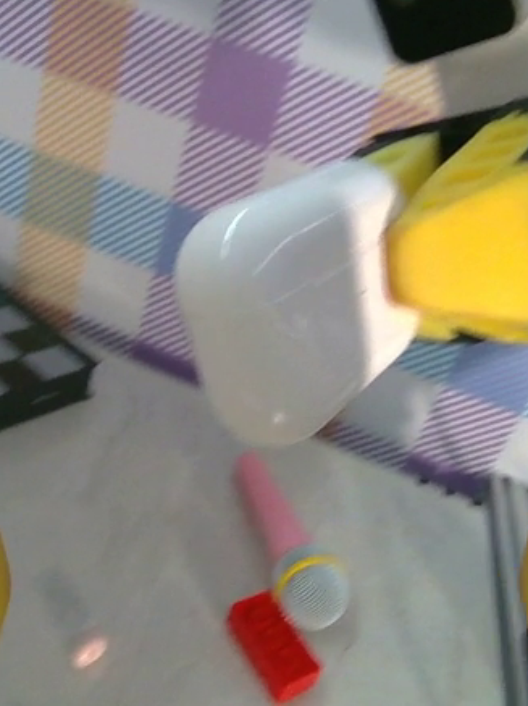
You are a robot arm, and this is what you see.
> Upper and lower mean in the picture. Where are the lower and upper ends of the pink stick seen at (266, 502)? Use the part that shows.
(292, 552) and (241, 454)
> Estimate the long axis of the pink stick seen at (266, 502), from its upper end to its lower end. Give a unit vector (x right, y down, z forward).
[0.31, 0.41, -0.86]
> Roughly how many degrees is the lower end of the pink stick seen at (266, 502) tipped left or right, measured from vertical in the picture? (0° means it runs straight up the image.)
right by 27 degrees
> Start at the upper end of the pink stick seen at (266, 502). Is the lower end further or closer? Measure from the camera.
closer
